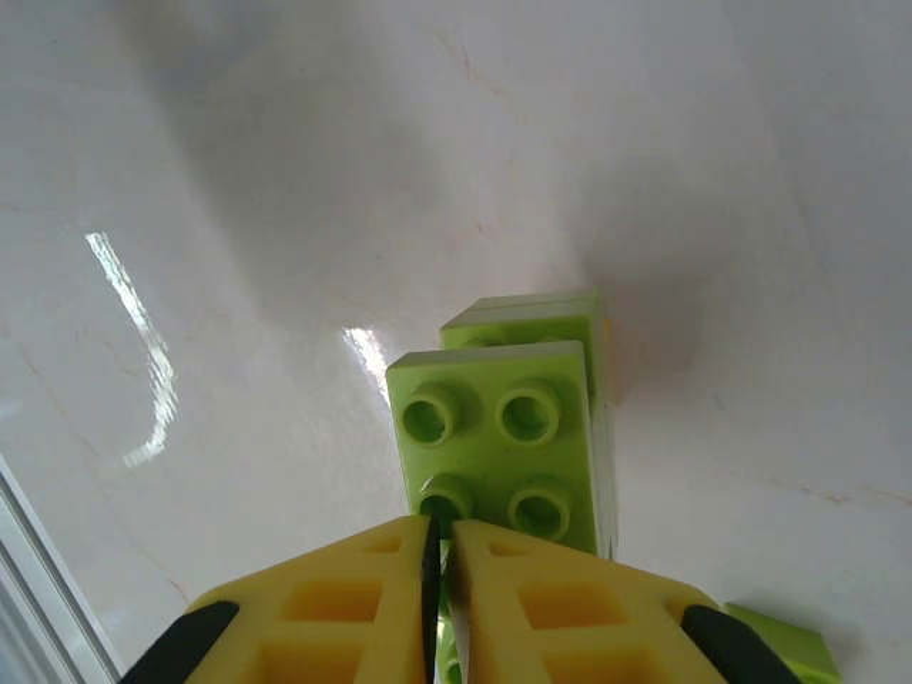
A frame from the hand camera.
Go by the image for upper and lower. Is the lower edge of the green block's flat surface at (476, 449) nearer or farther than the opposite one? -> farther
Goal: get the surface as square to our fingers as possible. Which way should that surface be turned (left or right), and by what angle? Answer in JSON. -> {"turn": "right", "degrees": 11}
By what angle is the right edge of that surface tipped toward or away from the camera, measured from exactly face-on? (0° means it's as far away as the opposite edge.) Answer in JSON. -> {"direction": "toward", "degrees": 9}
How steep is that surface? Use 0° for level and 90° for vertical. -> 7 degrees
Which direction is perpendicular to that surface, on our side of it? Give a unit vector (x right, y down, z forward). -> (-0.19, 0.18, -0.96)
